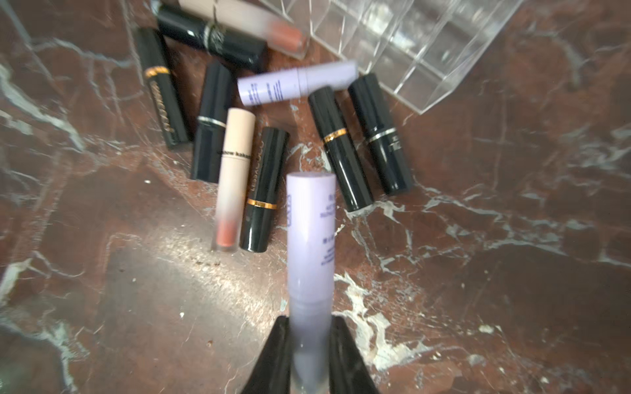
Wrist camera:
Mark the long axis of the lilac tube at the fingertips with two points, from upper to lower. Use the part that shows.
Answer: column 313, row 172 and column 308, row 393
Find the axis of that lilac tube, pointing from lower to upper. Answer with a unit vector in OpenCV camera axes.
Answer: [0.02, -0.99, -0.17]
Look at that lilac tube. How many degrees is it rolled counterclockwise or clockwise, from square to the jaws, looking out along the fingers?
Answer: 1° clockwise.
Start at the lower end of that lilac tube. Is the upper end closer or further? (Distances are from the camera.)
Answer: Closer.
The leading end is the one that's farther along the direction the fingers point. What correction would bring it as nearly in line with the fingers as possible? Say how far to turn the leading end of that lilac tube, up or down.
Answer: Turn it 74° down.
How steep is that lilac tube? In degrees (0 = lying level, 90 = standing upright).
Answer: 10°.
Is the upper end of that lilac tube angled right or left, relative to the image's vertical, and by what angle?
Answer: 1° right.
